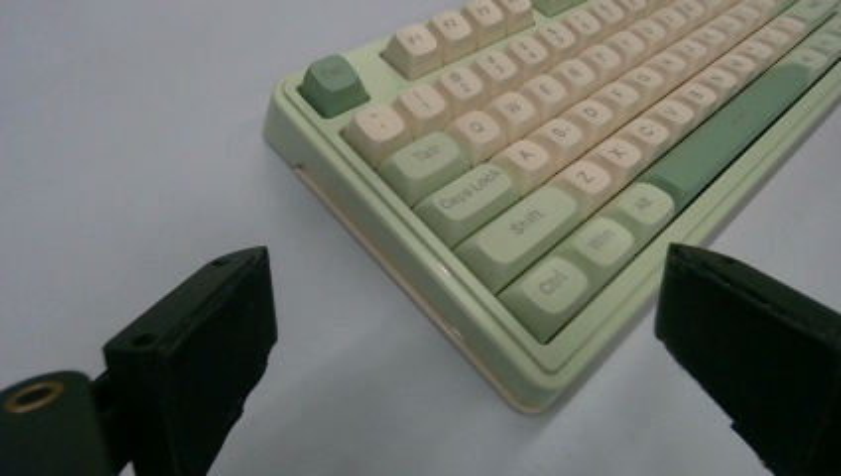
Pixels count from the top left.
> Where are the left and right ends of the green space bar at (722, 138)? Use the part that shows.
(657, 195) and (802, 67)
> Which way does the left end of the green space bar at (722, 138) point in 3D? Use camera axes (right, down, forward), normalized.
x=-0.75, y=0.50, z=-0.43
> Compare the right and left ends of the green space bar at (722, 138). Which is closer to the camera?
the left end
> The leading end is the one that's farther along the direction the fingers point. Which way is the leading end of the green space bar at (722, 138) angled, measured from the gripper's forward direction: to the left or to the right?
right
